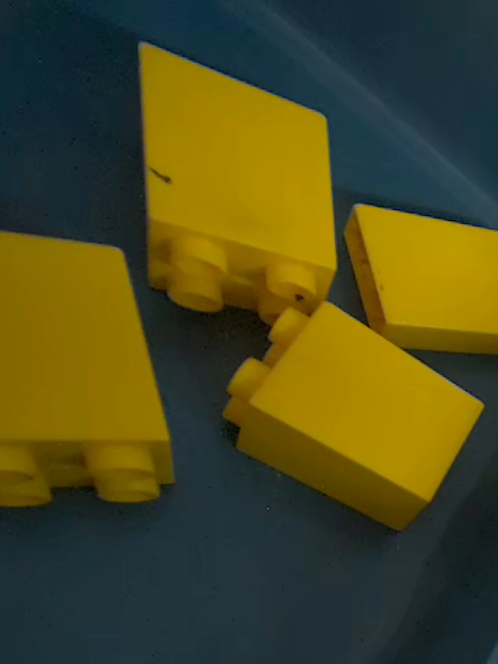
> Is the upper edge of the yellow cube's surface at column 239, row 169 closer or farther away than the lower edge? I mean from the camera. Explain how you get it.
Normal (right, down, forward): (0.11, -0.41, -0.91)
Result: Farther away.
